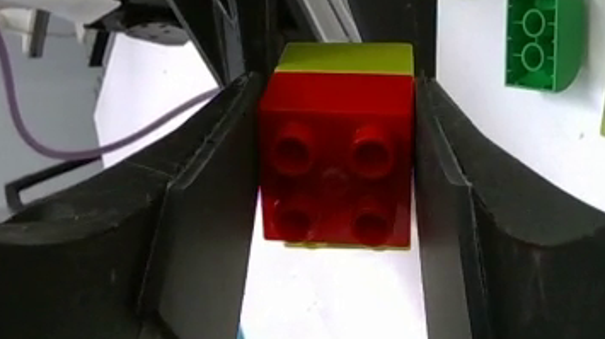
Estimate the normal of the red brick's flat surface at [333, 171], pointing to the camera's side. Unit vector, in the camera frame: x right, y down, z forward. (-0.16, 0.40, -0.90)
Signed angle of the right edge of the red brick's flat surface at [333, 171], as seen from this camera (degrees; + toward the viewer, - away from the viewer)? 7
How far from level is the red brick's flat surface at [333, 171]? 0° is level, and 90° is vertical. 52 degrees
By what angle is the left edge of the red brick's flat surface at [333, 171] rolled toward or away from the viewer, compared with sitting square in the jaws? 4 degrees away
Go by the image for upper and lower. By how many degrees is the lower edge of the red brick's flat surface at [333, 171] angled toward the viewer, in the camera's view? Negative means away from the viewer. -24
